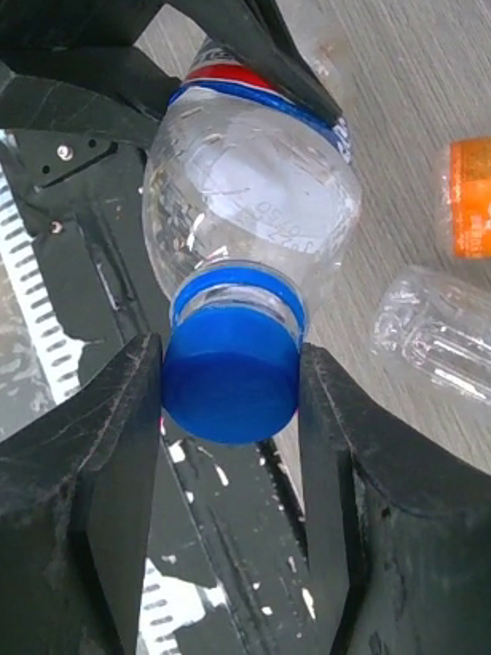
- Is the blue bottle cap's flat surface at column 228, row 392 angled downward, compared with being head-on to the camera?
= yep
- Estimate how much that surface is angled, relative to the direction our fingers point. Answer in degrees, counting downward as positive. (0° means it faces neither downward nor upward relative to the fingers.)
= -24
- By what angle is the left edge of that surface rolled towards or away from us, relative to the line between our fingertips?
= away from us by 2°
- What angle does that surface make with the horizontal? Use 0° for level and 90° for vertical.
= 31°
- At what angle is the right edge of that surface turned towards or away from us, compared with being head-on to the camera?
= towards us by 4°
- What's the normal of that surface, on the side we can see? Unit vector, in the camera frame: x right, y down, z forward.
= (-0.04, 0.51, -0.86)
